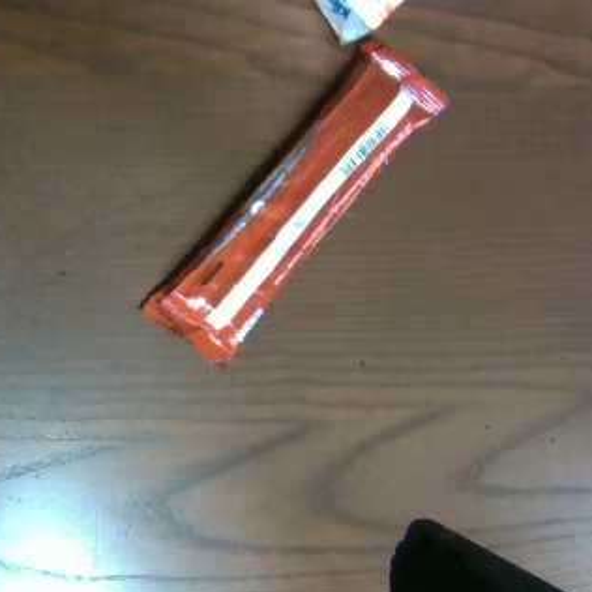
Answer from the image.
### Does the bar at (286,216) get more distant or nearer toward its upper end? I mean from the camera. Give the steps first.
Ends: upper (415,66); lower (177,342)
Axis, lower to upper (right, down, forward): (0.62, -0.75, 0.25)
Result: More distant.

